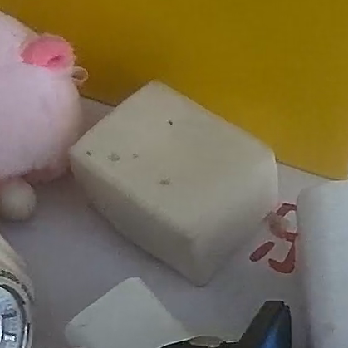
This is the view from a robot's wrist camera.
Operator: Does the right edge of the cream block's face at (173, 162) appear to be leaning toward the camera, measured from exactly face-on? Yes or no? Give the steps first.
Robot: Normal (right, down, forward): x=-0.14, y=-0.56, z=-0.81
Result: Yes.
